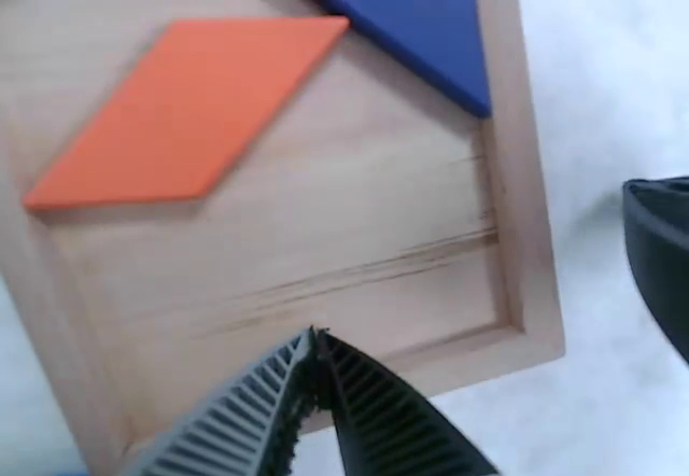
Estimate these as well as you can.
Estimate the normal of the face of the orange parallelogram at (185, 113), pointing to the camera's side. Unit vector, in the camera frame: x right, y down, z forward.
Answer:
[0.13, 0.15, -0.98]
